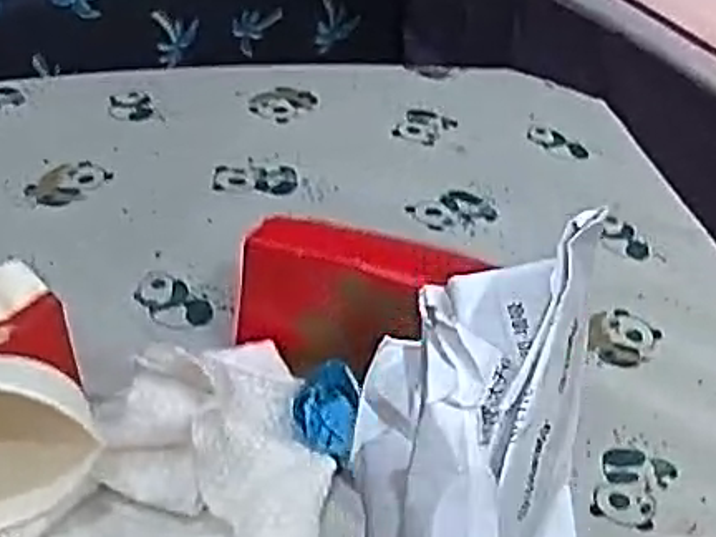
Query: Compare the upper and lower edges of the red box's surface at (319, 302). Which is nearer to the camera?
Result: The upper edge.
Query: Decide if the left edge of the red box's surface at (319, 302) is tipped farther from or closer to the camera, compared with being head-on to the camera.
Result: Farther from the camera.
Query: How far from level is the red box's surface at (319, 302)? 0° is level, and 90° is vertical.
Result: 85 degrees.
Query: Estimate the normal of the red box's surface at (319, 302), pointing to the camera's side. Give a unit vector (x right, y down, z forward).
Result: x=-0.36, y=0.46, z=-0.81
